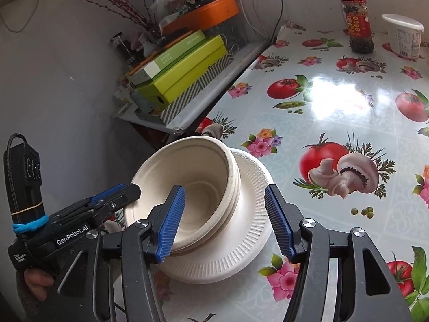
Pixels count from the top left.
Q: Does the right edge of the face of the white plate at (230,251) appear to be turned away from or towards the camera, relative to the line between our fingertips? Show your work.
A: Normal (right, down, forward): (-0.49, -0.74, -0.46)
Line between the fingertips: (1.00, 0.01, -0.05)
Result: Towards the camera
